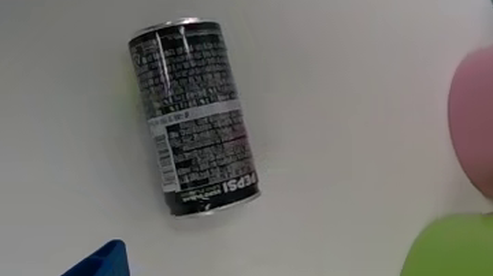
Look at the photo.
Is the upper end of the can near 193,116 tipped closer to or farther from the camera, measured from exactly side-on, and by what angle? 6° farther from the camera
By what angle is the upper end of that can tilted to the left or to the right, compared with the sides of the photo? 12° to the left
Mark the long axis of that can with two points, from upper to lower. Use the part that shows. 173,20 and 213,211
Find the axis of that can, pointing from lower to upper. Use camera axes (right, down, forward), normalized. x=-0.22, y=-0.98, z=0.05
